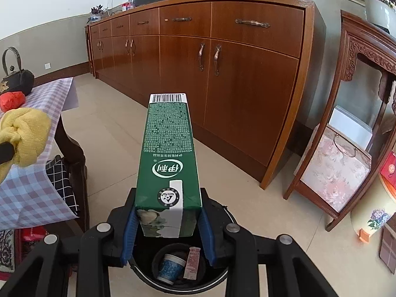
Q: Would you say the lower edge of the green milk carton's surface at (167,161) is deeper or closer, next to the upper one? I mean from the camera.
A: Closer.
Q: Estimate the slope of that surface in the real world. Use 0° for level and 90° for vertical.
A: 8 degrees.
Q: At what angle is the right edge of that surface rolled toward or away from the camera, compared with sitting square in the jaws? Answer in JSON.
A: {"direction": "toward", "degrees": 1}
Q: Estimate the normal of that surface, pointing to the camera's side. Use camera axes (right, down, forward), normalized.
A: (0.10, -0.70, -0.71)
